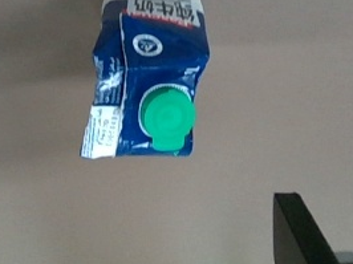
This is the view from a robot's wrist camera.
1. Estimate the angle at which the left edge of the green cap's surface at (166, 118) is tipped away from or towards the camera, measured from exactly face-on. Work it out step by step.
Normal (right, down, forward): [0.18, 0.36, -0.92]
Result: towards by 10°
